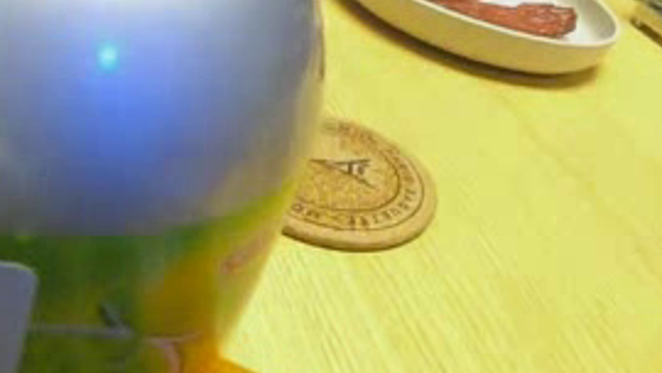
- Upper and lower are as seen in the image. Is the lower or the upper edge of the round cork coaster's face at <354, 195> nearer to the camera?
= the lower edge
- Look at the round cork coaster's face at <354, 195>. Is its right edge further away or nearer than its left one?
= further away
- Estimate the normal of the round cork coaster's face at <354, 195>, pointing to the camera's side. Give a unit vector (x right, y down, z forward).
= [0.35, -0.75, -0.56]
